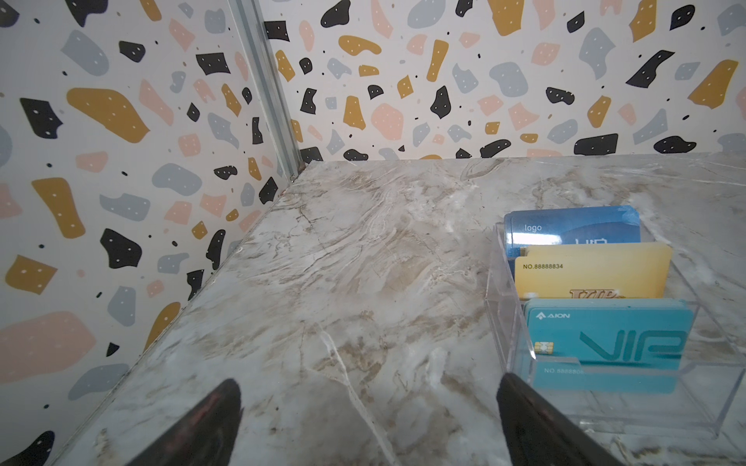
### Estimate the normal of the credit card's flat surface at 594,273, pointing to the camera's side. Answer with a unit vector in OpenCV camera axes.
x=-0.13, y=-0.13, z=-0.98

